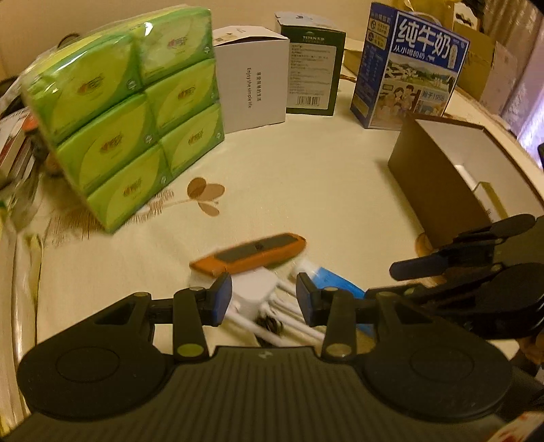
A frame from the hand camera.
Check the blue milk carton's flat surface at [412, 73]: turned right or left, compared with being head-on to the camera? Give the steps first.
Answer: Normal (right, down, forward): [0.14, 0.80, -0.59]
Result: Right
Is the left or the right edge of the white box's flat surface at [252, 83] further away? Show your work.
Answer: Normal (right, down, forward): [0.39, 0.75, -0.54]
Result: The right edge
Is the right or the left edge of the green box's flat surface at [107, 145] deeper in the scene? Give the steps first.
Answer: Normal (right, down, forward): [0.82, 0.46, -0.33]
Result: The right edge
